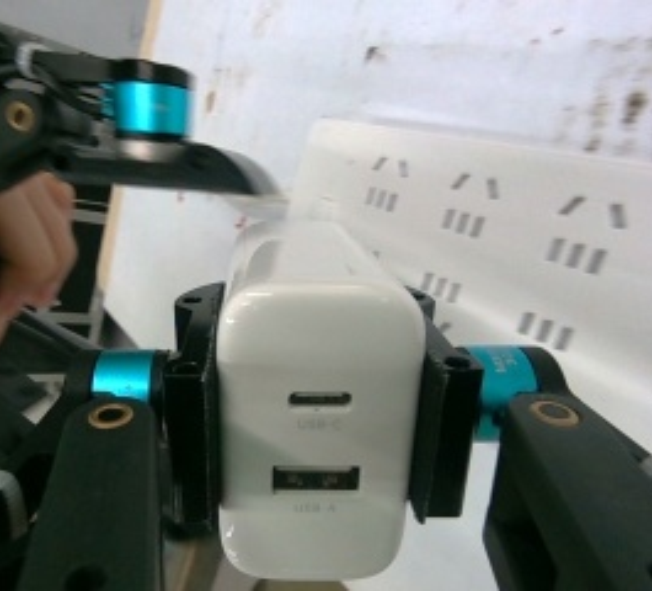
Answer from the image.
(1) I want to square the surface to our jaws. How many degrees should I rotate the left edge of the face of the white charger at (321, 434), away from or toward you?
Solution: turn it 1 degree toward me
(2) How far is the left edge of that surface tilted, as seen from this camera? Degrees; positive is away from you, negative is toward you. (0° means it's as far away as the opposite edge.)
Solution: -8
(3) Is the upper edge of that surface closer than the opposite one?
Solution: yep
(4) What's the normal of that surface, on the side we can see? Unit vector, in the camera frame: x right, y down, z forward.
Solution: x=0.13, y=0.28, z=-0.95
